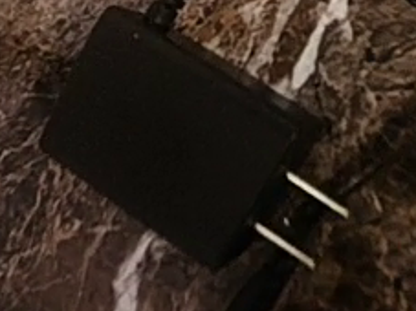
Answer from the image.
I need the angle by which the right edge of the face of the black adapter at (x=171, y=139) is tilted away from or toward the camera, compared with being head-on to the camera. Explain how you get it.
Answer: Normal (right, down, forward): (-0.36, 0.07, -0.93)
Result: 24° toward the camera
